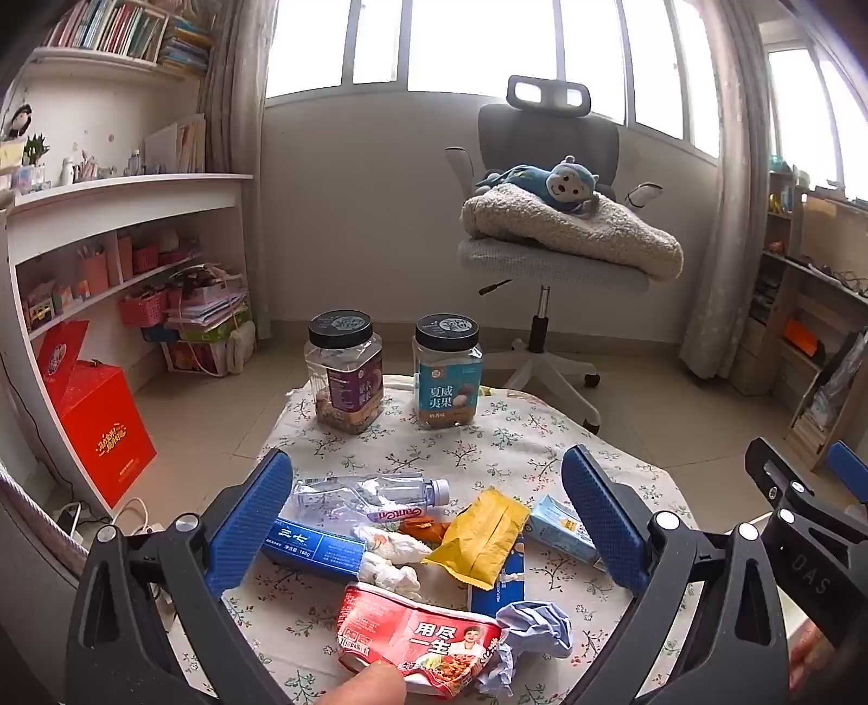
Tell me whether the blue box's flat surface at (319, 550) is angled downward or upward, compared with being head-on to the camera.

Upward.

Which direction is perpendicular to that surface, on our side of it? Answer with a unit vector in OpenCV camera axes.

x=0.05, y=-0.91, z=-0.41

